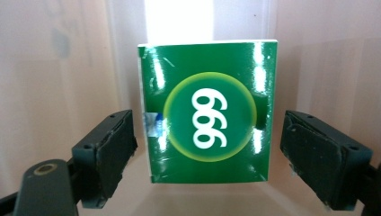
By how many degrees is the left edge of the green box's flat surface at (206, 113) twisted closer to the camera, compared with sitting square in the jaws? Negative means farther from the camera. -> -2
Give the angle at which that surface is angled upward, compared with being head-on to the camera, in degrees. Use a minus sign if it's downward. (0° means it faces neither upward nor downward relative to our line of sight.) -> -16
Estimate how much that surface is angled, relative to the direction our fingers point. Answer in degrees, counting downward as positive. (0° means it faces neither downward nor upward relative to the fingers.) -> -4
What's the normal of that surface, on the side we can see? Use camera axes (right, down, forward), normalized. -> x=-0.03, y=0.24, z=-0.97
